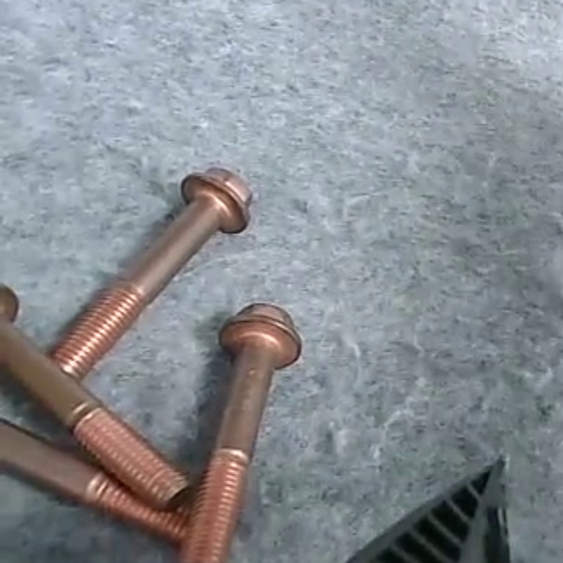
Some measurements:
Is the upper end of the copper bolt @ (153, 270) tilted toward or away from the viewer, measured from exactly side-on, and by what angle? Away from the viewer by 27°
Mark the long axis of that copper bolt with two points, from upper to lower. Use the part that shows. (240, 177) and (62, 369)
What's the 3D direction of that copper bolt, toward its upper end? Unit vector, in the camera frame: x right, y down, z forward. [0.51, -0.69, 0.52]
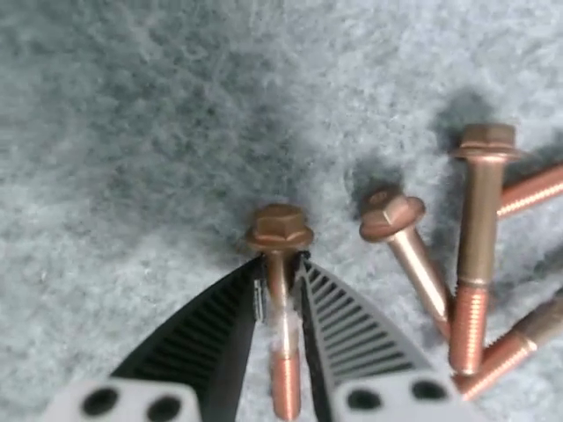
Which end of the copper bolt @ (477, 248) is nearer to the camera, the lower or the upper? The upper end
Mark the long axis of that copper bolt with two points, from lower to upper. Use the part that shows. (465, 374) and (489, 124)
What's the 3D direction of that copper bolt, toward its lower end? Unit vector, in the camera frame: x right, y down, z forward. [0.01, 0.98, 0.20]
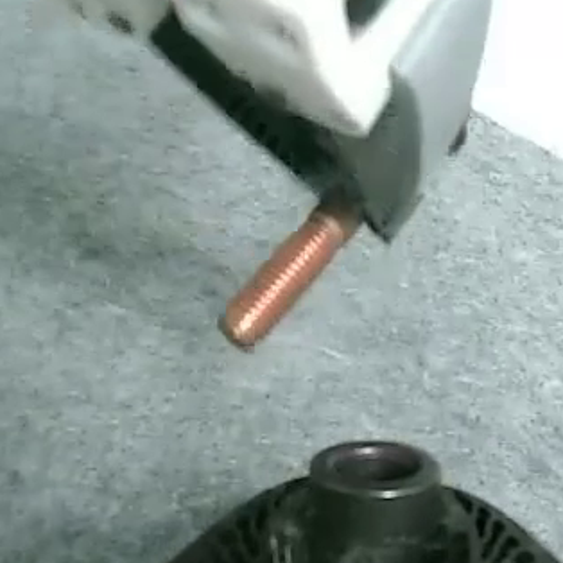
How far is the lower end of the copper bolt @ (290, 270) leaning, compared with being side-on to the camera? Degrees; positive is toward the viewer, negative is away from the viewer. 25
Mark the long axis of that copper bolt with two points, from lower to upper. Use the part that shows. (229, 340) and (350, 201)
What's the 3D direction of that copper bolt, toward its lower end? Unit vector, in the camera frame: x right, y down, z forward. [-0.60, 0.69, -0.40]
